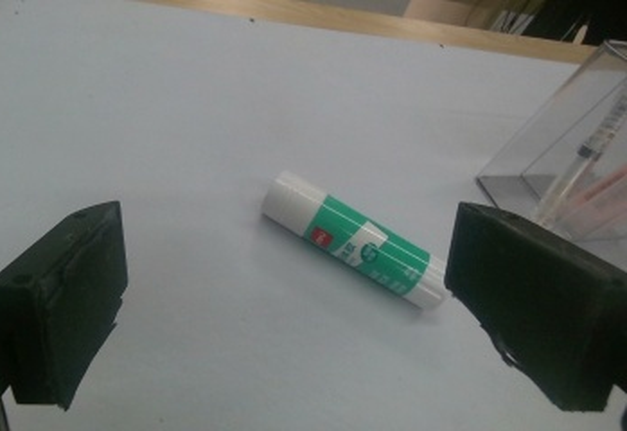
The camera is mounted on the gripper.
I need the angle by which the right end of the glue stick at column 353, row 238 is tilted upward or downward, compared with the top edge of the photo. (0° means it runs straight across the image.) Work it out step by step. Ends: right column 447, row 296; left column 270, row 187
Result: Downward by 32 degrees.
